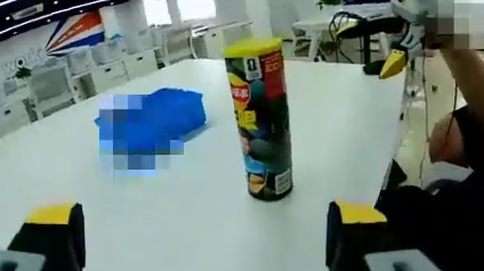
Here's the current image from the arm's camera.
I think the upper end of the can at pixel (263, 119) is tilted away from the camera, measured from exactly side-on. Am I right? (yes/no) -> No
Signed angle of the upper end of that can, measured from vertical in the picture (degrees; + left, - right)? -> 8
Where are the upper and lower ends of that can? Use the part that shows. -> (249, 38) and (272, 200)
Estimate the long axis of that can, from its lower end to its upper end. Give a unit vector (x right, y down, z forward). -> [-0.16, -0.86, -0.48]
